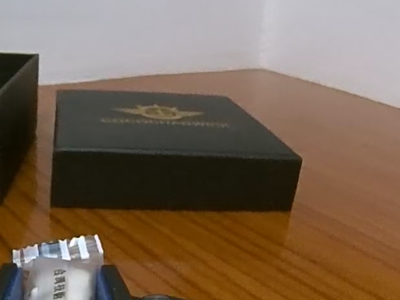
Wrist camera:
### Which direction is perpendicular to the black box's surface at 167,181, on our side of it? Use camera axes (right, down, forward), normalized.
[0.25, 0.31, -0.92]

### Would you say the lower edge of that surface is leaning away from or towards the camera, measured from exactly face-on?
Away from the camera.

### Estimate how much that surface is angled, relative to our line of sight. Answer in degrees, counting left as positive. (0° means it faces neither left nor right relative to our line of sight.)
-11

